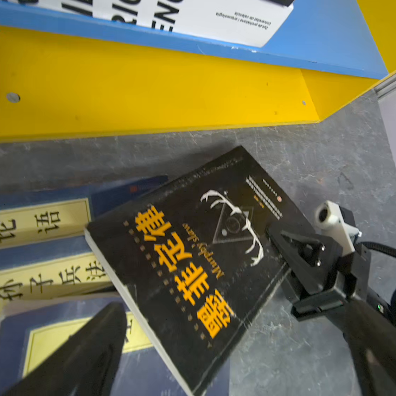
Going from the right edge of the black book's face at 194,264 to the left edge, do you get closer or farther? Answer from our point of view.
Closer.

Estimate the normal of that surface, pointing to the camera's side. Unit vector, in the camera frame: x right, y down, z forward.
(0.35, -0.47, -0.81)

